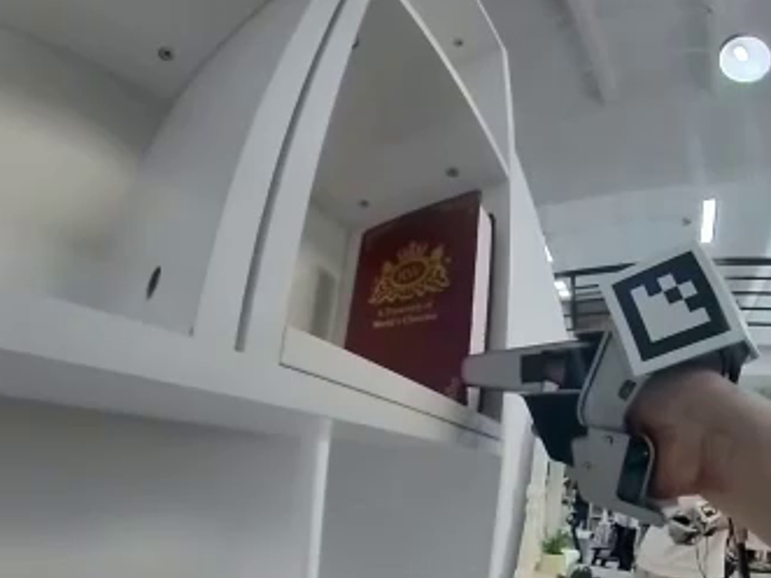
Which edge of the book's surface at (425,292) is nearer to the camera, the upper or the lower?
the lower edge
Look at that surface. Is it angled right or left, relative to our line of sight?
left
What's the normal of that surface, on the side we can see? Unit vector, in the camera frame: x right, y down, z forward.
[-0.58, -0.45, -0.67]
